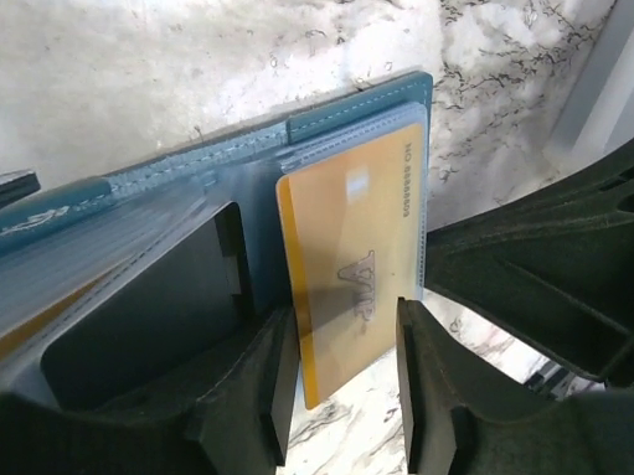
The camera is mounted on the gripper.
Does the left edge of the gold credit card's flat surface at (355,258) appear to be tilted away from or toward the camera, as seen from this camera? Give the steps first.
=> Normal (right, down, forward): (0.62, 0.38, -0.68)
Result: Toward.
